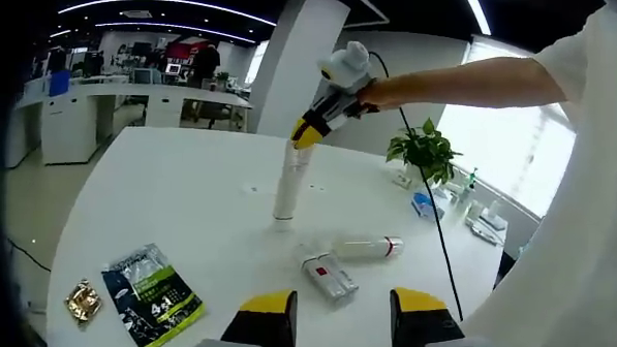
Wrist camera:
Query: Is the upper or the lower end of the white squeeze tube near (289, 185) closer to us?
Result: Upper.
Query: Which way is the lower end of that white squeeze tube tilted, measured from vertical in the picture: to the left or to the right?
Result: Left.
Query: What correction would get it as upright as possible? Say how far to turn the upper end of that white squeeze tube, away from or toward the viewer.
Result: 0°.
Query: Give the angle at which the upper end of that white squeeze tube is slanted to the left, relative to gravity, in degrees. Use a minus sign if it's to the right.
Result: 3
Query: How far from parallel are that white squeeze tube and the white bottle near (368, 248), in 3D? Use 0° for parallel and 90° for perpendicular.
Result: 89°.
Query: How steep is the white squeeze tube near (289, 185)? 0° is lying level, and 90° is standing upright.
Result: 87°.
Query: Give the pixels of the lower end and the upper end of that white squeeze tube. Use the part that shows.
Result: (281, 228) and (299, 142)
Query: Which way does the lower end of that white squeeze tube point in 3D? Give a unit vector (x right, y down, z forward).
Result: (-0.23, 0.92, 0.33)
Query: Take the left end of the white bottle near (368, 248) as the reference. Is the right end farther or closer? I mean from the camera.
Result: Farther.
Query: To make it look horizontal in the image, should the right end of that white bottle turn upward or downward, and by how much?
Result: Turn it down by 2°.
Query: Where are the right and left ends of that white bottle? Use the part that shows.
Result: (403, 246) and (333, 248)
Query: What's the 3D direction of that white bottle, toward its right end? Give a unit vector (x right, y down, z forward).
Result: (0.95, 0.13, 0.27)
